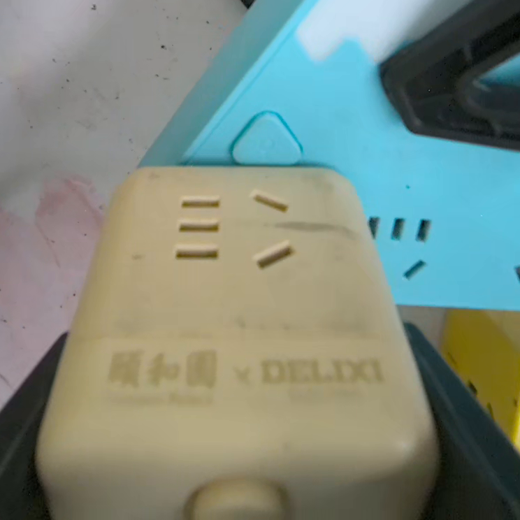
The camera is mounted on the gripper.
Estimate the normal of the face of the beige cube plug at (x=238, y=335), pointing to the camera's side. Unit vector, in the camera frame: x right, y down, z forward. (0.05, -0.68, -0.73)
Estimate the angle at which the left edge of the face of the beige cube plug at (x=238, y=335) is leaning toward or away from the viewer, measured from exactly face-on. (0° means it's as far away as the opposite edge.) toward the viewer by 2 degrees
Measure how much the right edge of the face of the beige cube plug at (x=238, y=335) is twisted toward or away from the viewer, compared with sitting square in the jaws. away from the viewer by 1 degree
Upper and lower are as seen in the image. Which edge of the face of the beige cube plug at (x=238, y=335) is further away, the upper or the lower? the upper edge
